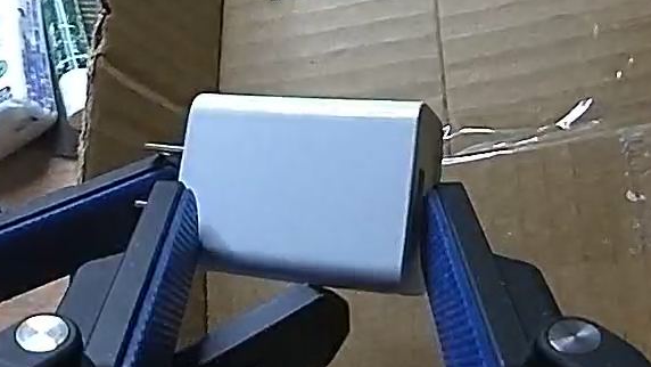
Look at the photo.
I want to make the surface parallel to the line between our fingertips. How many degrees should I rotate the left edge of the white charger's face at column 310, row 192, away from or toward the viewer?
Turn it toward the viewer by 21 degrees.
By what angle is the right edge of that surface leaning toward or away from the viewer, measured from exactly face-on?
Toward the viewer by 20 degrees.
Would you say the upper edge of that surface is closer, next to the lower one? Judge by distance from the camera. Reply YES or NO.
NO
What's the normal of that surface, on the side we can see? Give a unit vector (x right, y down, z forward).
(-0.32, -0.15, -0.93)
